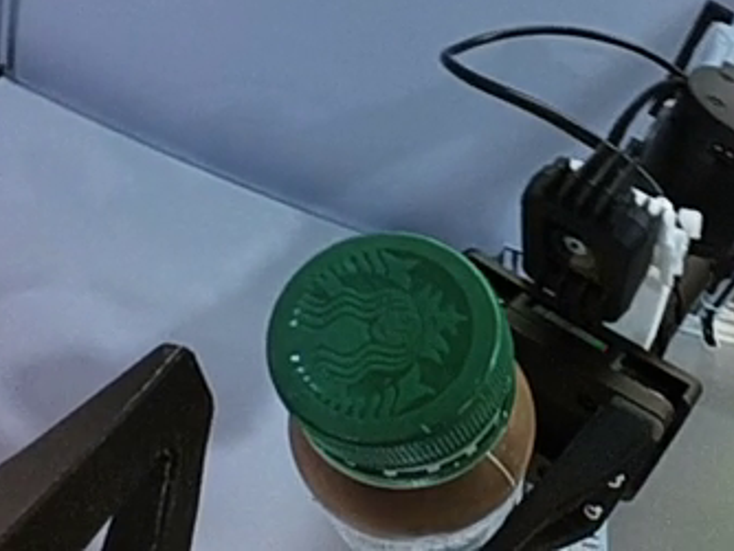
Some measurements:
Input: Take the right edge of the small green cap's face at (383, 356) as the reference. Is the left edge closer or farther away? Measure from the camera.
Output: Farther away
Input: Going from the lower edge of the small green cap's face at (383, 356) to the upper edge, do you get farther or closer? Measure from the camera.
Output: Farther
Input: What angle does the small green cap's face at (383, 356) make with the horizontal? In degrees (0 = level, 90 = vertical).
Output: 33°
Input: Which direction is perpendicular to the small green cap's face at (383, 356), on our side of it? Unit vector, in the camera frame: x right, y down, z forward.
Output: (-0.19, -0.40, -0.90)
